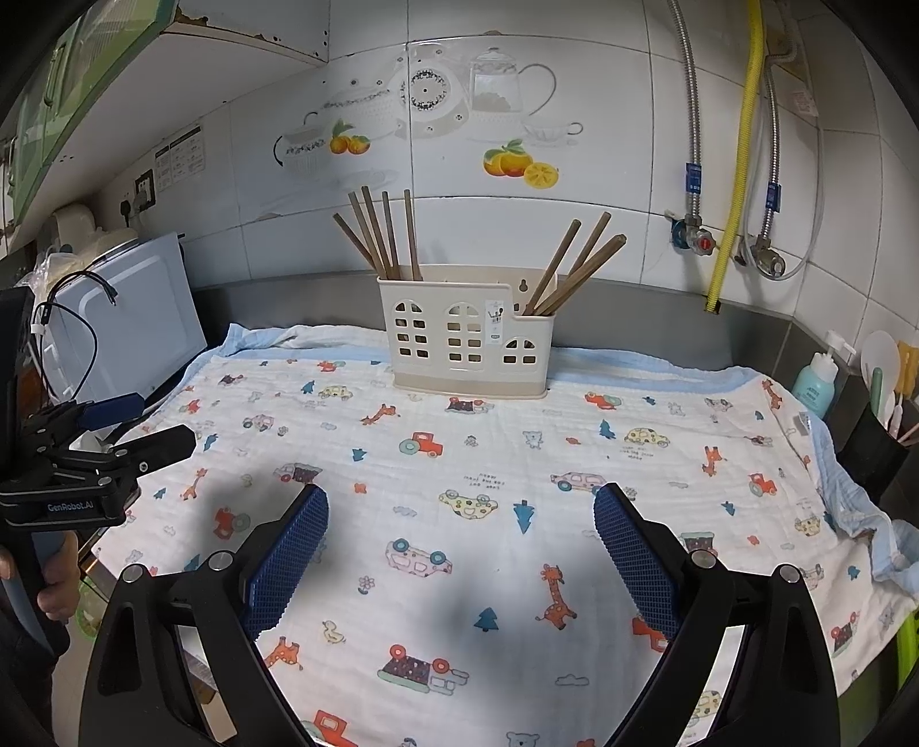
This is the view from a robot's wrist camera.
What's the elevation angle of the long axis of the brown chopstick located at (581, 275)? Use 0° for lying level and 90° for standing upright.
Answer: 51 deg
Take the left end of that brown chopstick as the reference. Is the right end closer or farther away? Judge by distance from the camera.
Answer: closer
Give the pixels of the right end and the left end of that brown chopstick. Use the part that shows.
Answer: (623, 234) and (538, 317)
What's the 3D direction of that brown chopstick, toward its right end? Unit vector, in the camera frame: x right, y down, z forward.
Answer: [0.38, -0.41, -0.83]
